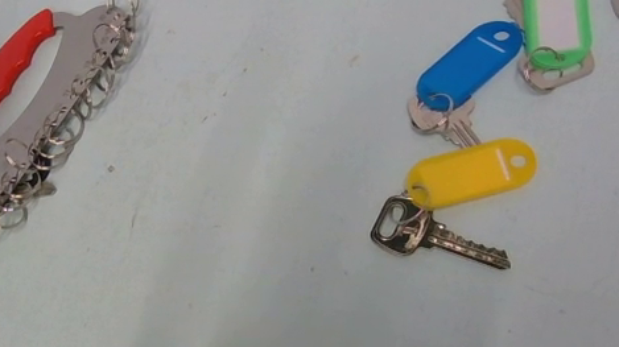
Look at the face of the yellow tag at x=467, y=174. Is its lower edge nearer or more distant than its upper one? nearer
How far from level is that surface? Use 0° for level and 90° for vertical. 6 degrees
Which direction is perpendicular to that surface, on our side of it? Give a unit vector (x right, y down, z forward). x=-0.09, y=-0.43, z=-0.90
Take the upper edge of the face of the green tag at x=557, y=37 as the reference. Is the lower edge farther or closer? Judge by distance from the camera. closer
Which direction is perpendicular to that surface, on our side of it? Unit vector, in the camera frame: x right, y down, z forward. x=-0.16, y=-0.53, z=-0.84
